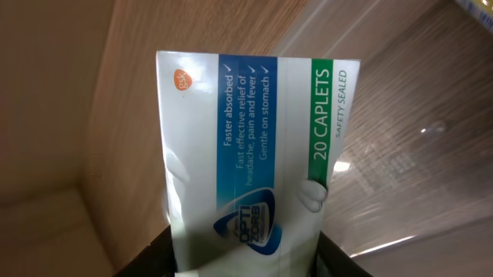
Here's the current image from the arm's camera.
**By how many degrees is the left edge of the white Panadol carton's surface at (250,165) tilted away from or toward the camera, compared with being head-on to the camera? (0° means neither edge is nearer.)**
1° toward the camera

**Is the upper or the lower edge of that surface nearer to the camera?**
the upper edge

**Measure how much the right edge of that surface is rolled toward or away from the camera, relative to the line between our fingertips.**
1° away from the camera

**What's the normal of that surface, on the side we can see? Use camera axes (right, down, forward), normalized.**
(0.01, 0.08, -1.00)

